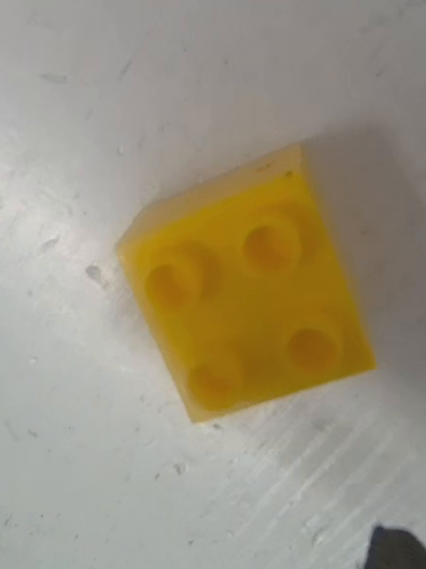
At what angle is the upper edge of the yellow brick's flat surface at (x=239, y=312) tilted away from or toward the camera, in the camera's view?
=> 23° toward the camera
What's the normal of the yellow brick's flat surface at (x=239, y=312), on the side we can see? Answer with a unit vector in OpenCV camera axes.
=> x=0.06, y=0.36, z=-0.93
